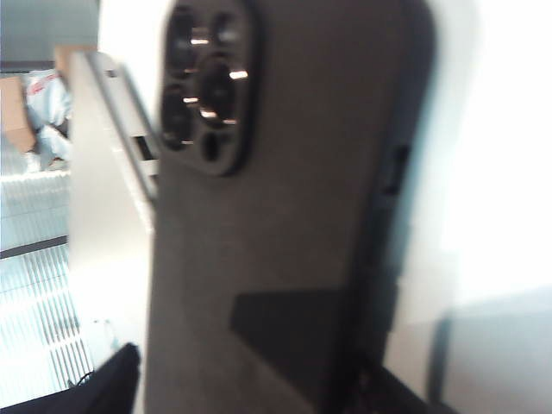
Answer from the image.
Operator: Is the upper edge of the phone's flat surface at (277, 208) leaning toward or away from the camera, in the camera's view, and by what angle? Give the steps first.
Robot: Normal (right, down, forward): (-0.69, 0.15, -0.70)
Result: 12 degrees toward
